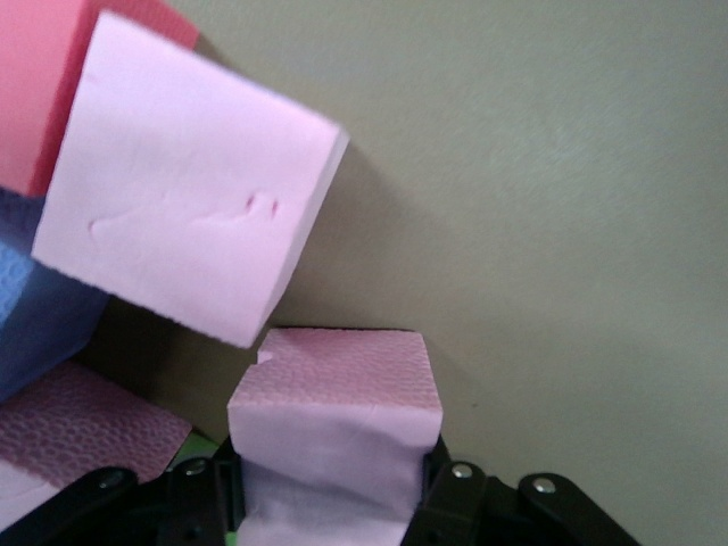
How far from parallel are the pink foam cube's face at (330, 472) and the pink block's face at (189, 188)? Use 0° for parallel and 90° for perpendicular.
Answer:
1 deg
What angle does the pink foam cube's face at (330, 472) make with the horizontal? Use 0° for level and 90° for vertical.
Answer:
1 deg
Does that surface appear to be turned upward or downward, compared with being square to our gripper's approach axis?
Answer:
Down
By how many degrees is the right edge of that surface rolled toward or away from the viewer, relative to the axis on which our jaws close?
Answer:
1 deg away
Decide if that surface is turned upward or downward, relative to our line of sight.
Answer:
Down
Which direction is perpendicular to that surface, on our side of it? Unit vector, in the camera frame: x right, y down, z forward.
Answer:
(0.01, 0.22, -0.97)
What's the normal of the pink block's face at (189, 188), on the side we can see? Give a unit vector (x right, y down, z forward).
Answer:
(0.00, 0.23, -0.97)
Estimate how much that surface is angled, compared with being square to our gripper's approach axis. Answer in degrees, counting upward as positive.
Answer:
-9
